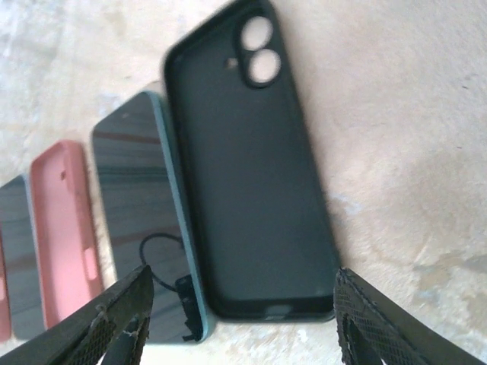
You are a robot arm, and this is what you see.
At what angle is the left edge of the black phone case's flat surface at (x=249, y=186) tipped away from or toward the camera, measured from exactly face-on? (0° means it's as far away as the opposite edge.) 31 deg away.
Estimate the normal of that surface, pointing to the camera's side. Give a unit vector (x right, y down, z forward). [-0.54, 0.00, -0.84]
